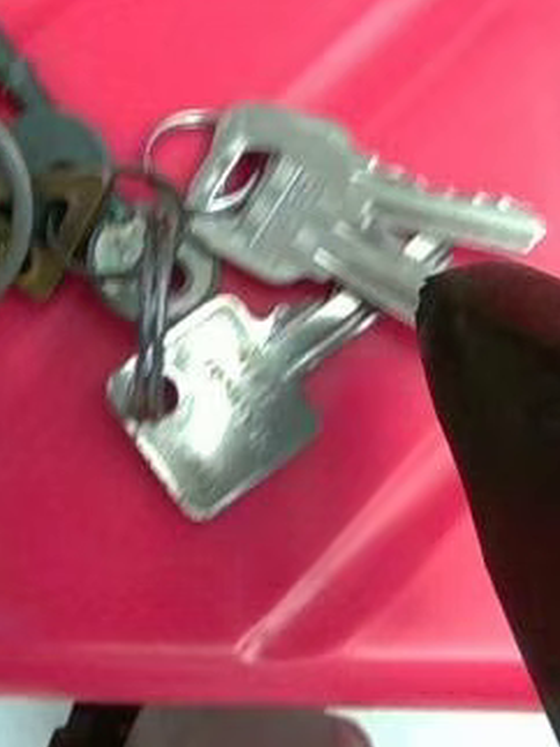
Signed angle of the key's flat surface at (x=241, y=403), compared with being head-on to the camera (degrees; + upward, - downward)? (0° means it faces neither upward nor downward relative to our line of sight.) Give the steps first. Normal (right, down, forward): [0.17, -0.19, -0.97]
Result: 9
